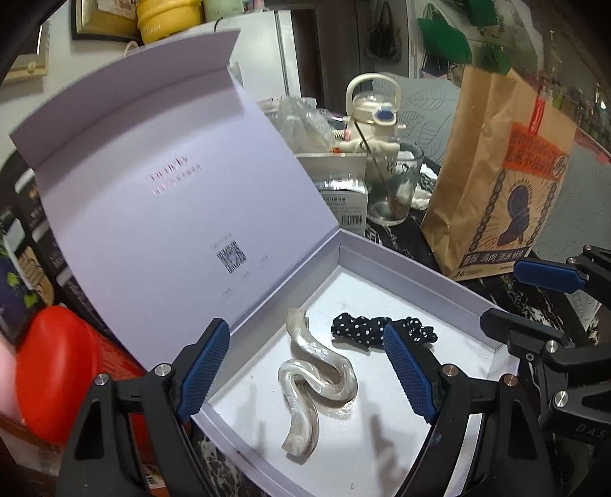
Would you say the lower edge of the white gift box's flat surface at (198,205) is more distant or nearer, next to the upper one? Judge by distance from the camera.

nearer

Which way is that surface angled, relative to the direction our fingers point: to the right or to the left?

right

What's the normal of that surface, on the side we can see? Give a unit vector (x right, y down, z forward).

(0.54, -0.12, -0.83)

